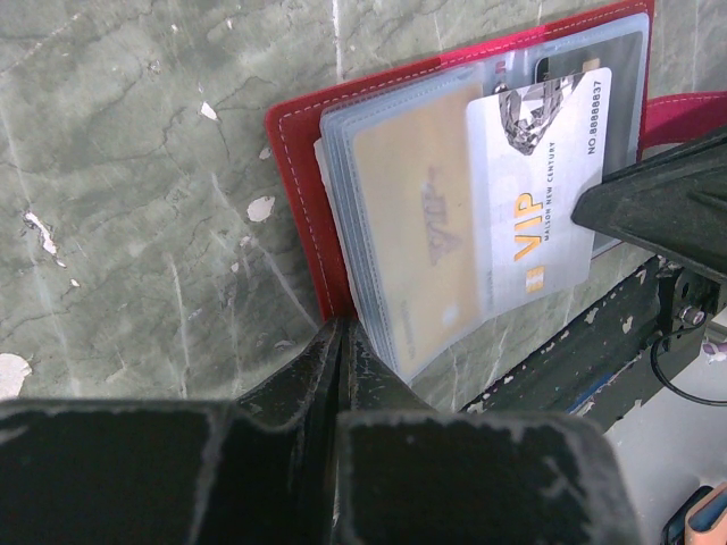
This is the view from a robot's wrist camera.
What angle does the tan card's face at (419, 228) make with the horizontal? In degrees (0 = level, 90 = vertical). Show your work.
Normal (right, down, forward): x=0.57, y=0.31, z=-0.76
Up: x=0.48, y=0.37, z=-0.80
Result: 6°

